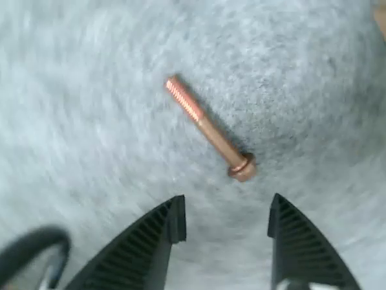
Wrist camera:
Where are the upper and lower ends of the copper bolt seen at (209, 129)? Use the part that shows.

(167, 78) and (250, 178)

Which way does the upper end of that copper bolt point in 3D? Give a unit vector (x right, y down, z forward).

(-0.63, -0.73, -0.25)

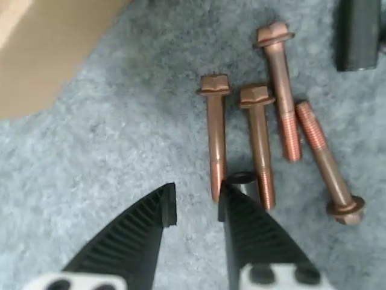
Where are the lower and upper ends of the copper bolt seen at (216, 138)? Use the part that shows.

(218, 202) and (215, 75)

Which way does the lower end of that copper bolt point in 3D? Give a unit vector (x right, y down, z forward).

(0.05, 0.93, 0.35)

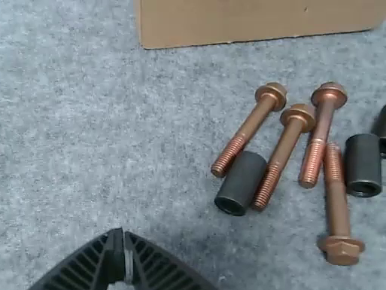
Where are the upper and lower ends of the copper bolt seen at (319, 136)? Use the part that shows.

(332, 82) and (306, 188)

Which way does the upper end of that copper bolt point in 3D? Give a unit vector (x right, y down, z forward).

(0.33, -0.79, 0.52)

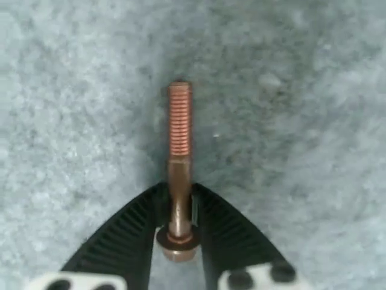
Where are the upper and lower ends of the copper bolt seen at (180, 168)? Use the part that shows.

(180, 81) and (180, 261)

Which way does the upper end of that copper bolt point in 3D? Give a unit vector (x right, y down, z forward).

(0.01, -0.98, -0.21)

